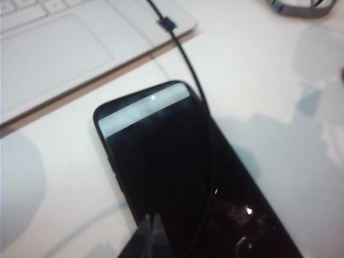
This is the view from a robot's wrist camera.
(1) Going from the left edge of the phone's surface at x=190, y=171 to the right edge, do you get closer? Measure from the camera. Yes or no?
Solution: No.
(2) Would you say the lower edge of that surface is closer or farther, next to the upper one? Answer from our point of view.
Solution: Closer.
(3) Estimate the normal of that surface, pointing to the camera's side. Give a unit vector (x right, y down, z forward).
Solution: [0.10, -0.46, -0.88]
